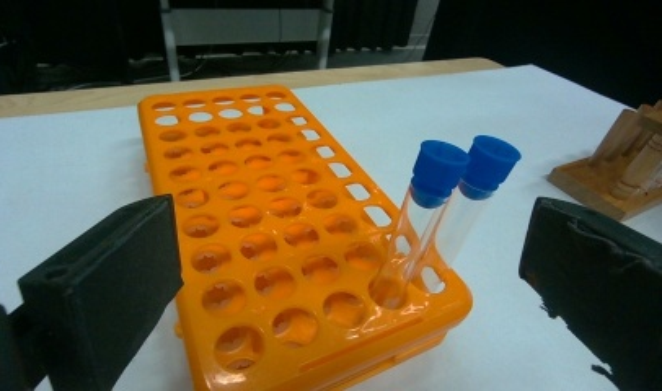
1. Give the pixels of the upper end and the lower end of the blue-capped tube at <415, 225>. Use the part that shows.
<445, 143> and <385, 307>
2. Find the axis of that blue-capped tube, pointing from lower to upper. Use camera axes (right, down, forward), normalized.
x=0.11, y=-0.77, z=-0.63
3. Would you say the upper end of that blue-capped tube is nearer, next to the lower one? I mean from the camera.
yes
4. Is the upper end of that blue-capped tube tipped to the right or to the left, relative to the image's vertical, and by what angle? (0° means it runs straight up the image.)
right by 20°
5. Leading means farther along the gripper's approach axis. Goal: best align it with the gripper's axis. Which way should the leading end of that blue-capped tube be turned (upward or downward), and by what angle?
turn it up by 68°
